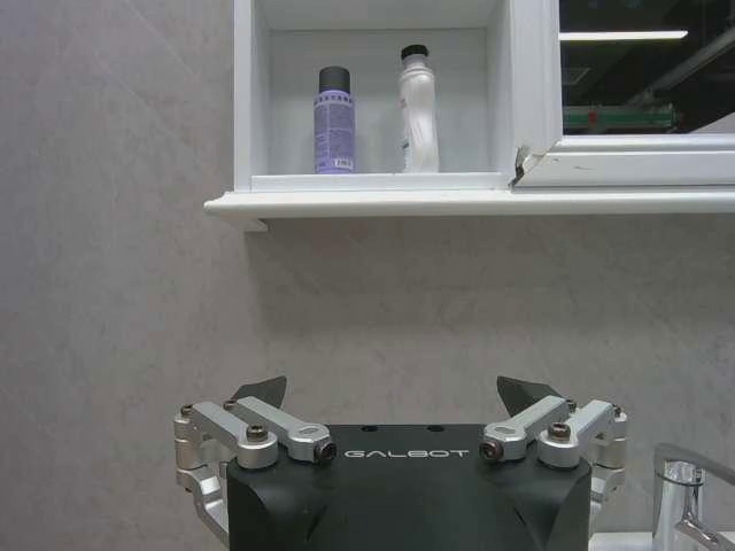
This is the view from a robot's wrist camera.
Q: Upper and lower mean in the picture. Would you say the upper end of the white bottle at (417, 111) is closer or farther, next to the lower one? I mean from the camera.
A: farther
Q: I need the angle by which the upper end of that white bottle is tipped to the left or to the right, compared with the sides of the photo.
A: left by 4 degrees
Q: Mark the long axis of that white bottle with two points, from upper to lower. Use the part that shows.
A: (413, 45) and (421, 172)
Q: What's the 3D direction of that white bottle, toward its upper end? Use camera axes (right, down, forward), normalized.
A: x=-0.05, y=-1.00, z=0.08
